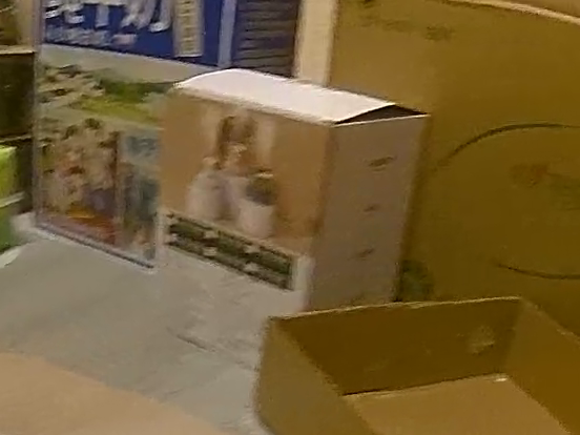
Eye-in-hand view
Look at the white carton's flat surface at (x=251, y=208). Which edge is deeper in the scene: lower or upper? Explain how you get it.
Normal (right, down, forward): (-0.55, 0.18, -0.82)
Result: Lower
